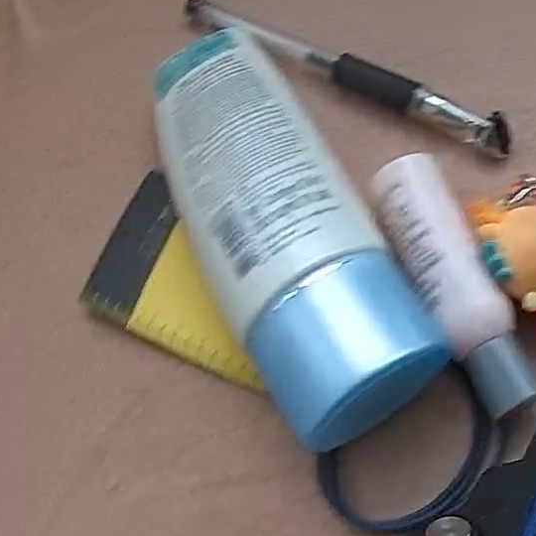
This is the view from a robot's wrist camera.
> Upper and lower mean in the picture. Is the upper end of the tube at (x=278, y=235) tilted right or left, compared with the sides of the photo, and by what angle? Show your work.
Ends: upper (x=200, y=39); lower (x=382, y=419)
Result: left by 26°
